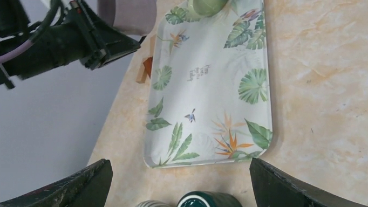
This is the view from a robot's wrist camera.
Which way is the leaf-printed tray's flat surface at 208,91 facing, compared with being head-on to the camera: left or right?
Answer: Left
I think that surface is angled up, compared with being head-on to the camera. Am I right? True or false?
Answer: True
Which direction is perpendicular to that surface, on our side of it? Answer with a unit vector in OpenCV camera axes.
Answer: x=-0.62, y=-0.36, z=-0.70
